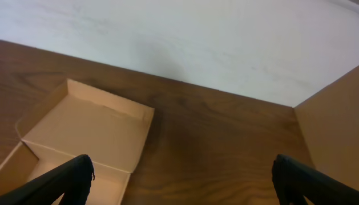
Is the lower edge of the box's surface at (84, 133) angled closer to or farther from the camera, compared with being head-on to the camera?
closer to the camera
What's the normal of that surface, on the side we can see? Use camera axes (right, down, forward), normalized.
x=0.33, y=-0.70, z=-0.63
